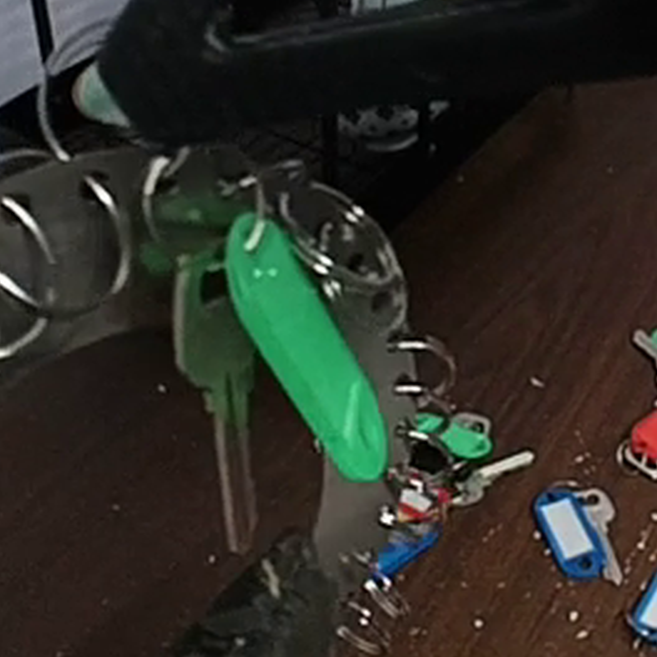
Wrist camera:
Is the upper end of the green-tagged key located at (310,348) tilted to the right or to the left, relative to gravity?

Left

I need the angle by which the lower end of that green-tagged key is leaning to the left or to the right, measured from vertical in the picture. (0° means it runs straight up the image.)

Right by 30°

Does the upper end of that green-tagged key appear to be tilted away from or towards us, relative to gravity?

Away

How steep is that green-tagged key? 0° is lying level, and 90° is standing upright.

63°

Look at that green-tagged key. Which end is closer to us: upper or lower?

Upper

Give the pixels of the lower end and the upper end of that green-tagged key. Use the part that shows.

(388,476) and (237,218)

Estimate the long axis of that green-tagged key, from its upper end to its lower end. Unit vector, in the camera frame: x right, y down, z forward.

(0.44, 0.79, 0.42)

